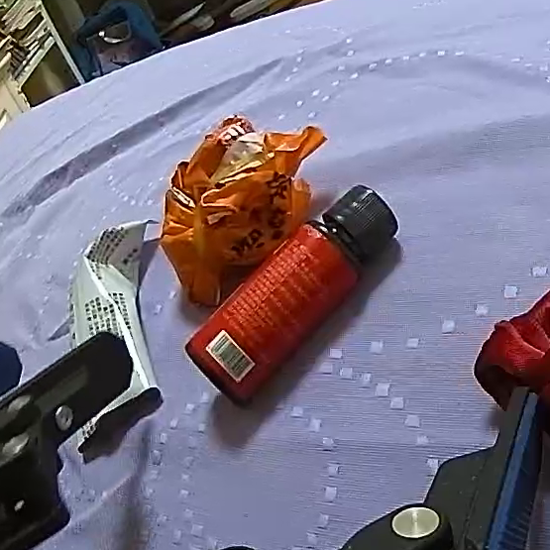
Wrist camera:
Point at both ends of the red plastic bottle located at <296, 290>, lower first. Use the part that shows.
<210, 381> and <386, 203>
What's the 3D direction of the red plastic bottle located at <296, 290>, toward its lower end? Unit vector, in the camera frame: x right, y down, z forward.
[-0.72, 0.67, -0.16]
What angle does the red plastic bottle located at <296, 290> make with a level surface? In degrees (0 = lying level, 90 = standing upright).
4°
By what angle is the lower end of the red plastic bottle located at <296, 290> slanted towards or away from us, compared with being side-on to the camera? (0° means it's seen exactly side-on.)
towards us by 10°
